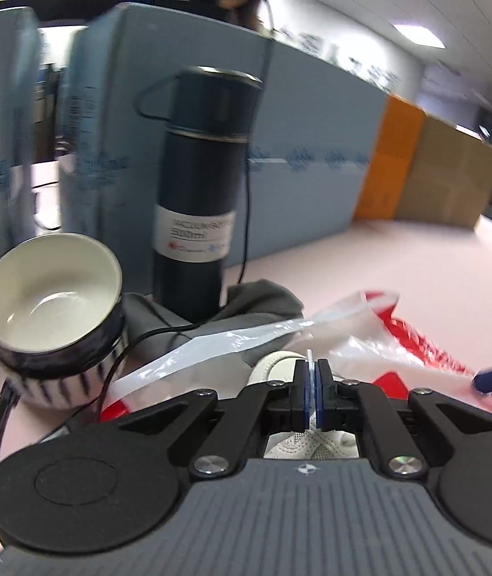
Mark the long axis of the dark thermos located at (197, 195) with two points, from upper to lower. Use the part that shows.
(223, 70) and (184, 323)

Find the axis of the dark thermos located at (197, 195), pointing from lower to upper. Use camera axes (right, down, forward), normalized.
[0.16, -0.85, -0.51]

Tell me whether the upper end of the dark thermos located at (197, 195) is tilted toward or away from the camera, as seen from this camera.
Toward the camera.

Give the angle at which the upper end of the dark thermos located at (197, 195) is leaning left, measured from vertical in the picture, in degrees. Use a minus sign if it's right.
-9

